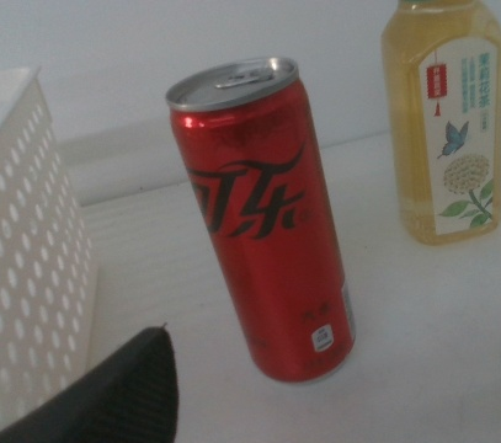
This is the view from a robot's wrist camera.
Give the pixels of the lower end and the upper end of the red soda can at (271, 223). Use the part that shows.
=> (309, 380) and (232, 63)
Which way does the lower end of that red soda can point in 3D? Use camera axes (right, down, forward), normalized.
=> (0.22, 0.81, 0.54)
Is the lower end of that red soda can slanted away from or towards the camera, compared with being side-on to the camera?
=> away
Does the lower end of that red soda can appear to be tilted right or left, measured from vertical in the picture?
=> right
